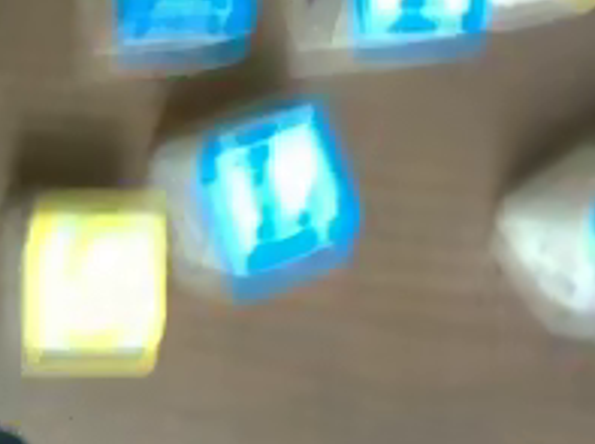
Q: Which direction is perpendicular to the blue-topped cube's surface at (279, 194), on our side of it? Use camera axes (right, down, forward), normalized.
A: (0.40, 0.01, -0.92)
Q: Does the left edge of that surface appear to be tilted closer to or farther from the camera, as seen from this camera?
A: closer to the camera
